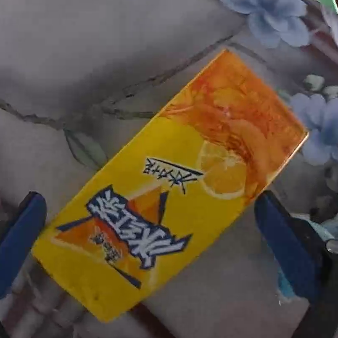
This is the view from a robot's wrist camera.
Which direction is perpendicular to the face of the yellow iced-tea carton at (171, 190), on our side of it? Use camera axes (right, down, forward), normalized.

[0.00, 0.04, -1.00]

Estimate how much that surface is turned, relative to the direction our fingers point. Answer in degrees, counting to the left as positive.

5

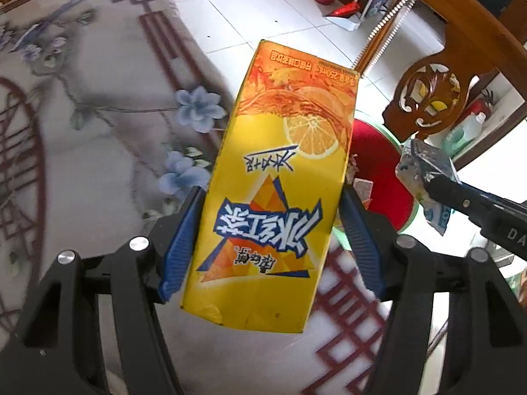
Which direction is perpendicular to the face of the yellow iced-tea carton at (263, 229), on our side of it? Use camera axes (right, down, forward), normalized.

[0.13, -0.09, -0.99]

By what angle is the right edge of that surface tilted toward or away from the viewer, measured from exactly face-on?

Away by 7°.

